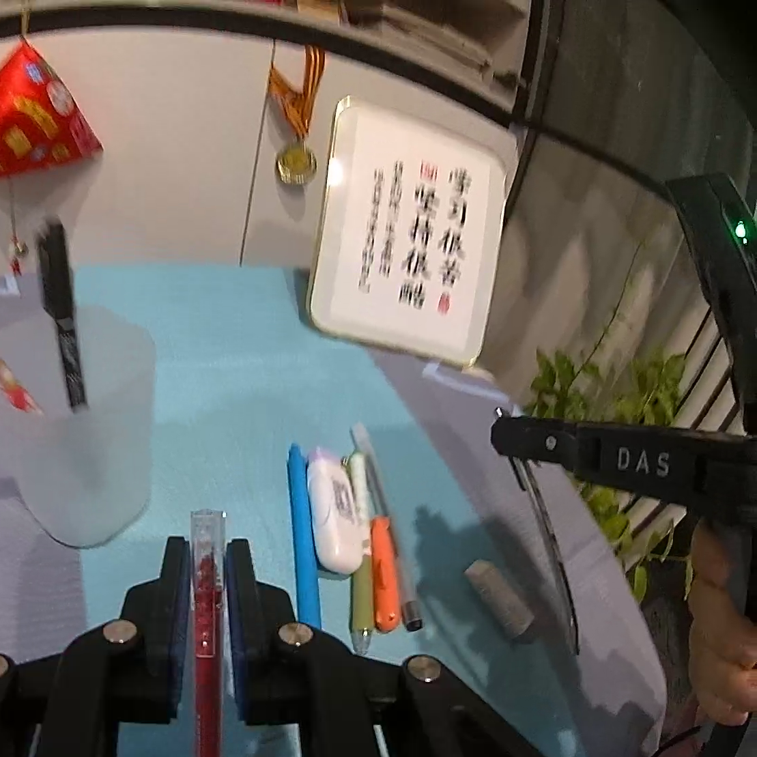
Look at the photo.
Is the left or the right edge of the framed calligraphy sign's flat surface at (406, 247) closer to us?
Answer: Left.
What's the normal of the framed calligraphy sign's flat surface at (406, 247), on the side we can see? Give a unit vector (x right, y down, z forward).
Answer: [0.32, 0.22, -0.92]
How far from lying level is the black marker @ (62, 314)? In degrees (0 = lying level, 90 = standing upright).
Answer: 70°.
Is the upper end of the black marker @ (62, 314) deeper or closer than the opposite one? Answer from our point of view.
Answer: Closer.
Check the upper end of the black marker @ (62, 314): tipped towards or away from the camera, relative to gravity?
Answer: Away.
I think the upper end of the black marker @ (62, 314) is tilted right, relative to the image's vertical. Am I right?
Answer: Nope.
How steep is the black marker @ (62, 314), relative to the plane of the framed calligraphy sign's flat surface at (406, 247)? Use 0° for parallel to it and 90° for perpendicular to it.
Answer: 8°.
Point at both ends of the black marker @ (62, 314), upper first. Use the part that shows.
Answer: (48, 220) and (80, 408)
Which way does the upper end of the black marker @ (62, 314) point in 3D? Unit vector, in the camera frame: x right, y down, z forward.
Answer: [0.10, -0.93, -0.34]
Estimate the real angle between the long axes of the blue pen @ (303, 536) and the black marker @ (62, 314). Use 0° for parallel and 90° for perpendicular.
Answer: 71°.
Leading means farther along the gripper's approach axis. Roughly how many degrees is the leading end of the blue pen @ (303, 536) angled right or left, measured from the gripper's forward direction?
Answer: Right by 2°.
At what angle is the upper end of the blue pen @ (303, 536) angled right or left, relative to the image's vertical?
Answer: Left by 5°.
